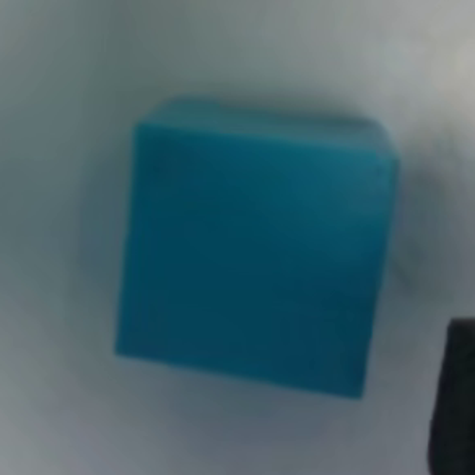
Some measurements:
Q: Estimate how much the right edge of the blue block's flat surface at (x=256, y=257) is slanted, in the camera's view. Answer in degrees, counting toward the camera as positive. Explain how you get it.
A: Normal (right, down, forward): [-0.11, 0.22, -0.97]
Result: 6
